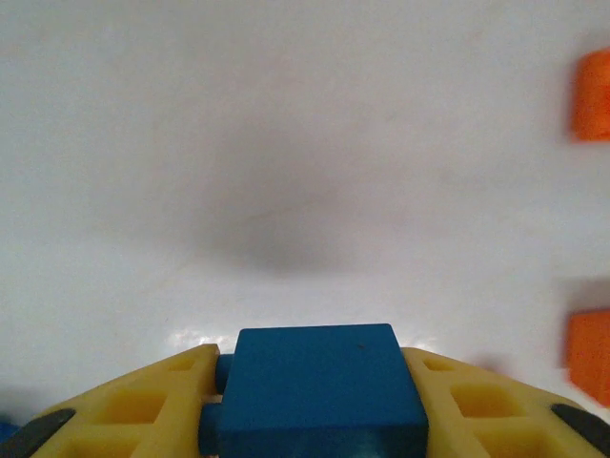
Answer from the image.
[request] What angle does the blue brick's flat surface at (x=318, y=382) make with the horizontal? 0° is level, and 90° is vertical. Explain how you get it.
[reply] Normal (right, down, forward): [0.00, -0.94, -0.33]
Up: [0.12, 0.20, -0.97]
Result: 83°
